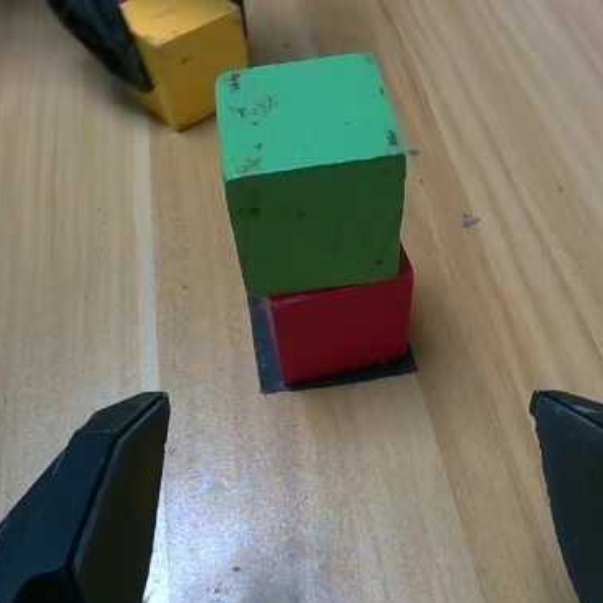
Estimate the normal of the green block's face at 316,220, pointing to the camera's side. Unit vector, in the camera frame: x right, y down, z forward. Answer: x=0.14, y=0.74, z=-0.66
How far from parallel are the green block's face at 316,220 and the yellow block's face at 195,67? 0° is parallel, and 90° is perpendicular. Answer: 29°
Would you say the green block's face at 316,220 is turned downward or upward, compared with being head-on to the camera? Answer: Down
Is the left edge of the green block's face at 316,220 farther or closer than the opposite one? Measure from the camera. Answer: Closer
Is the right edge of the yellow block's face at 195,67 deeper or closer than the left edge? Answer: Deeper
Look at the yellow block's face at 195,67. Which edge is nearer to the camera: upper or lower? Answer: The upper edge
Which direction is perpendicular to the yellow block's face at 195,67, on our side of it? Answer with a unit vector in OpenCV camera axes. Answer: x=0.61, y=0.55, z=-0.57
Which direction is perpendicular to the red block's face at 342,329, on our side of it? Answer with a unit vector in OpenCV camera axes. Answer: x=0.21, y=0.73, z=-0.66
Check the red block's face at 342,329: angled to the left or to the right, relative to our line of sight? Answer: Right
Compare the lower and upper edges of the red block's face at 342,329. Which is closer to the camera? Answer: The upper edge
